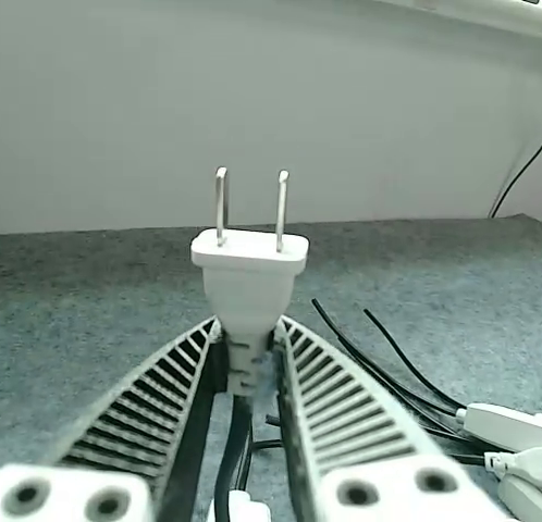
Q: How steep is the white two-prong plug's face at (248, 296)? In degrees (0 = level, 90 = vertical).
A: 80°
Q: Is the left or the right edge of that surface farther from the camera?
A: left
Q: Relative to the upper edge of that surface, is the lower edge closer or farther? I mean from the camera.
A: farther
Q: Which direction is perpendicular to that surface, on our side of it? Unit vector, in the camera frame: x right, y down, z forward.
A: [-0.10, 0.61, -0.79]
